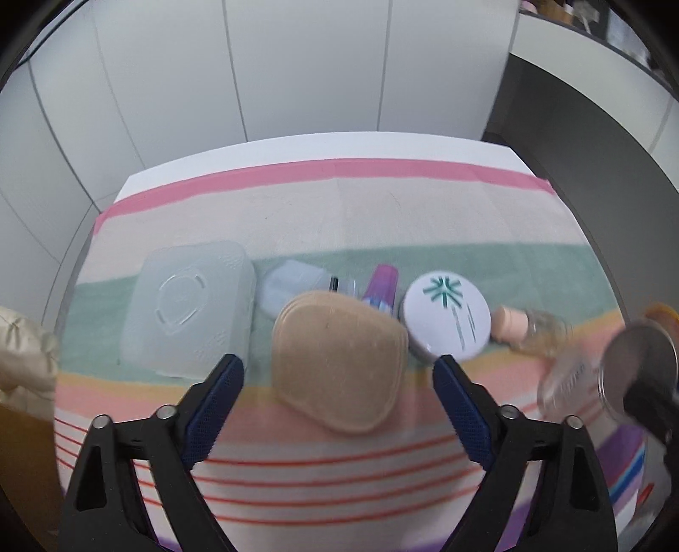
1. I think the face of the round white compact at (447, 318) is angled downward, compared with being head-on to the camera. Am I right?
No
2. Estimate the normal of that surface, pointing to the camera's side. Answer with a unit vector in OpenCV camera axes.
[0.02, -0.48, -0.88]
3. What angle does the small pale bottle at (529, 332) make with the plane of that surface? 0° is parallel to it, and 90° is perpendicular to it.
4 degrees
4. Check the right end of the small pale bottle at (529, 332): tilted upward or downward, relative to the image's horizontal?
Down
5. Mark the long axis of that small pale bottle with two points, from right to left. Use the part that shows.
(568, 342) and (489, 321)
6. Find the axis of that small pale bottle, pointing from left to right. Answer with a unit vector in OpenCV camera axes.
[0.97, 0.25, -0.04]
